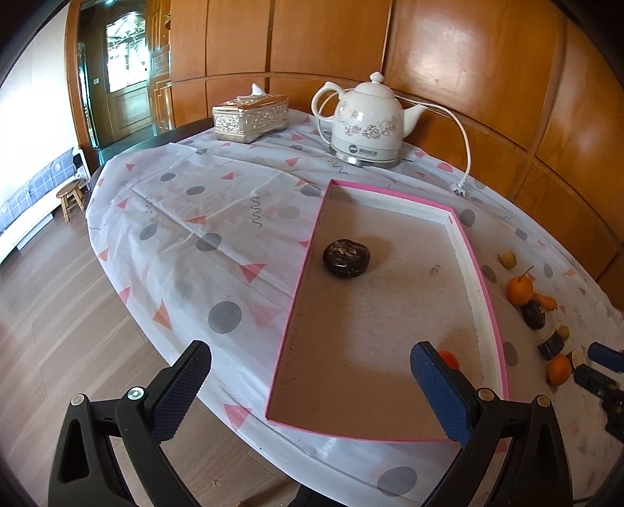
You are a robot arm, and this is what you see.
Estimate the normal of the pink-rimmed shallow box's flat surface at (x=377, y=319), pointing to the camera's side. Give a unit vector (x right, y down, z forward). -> x=0.08, y=-0.71, z=-0.70
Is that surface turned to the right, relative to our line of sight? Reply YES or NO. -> YES
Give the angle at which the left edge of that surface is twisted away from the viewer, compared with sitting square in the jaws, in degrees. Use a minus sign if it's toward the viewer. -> -4
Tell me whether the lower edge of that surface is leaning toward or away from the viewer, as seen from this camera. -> toward
